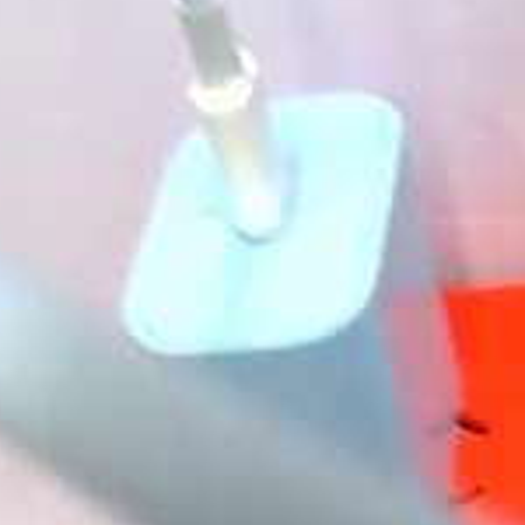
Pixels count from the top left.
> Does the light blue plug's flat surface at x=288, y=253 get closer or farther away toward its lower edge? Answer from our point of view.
Closer
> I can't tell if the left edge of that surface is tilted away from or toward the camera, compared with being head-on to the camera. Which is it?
Away from the camera
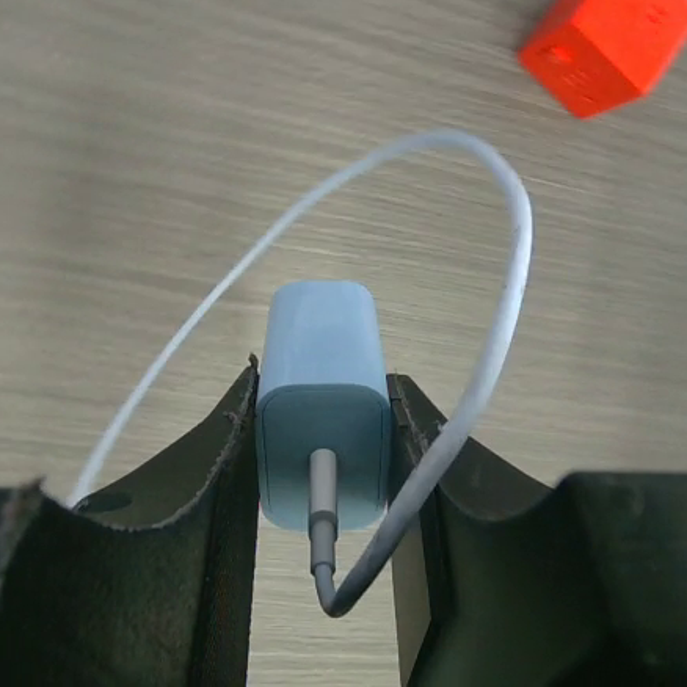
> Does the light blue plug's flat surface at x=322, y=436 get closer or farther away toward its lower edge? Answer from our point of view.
Farther away
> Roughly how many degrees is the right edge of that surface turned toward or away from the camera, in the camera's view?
Away from the camera by 1 degree
